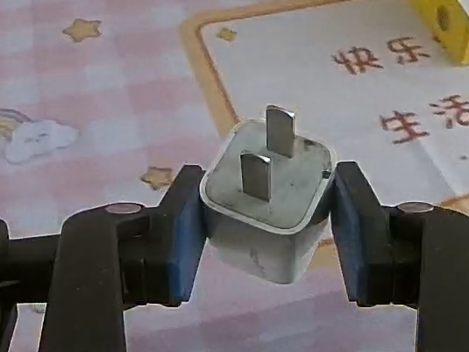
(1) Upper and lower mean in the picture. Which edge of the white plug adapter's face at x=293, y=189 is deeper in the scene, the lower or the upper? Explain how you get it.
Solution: Normal (right, down, forward): [-0.04, -0.56, -0.83]
Result: upper
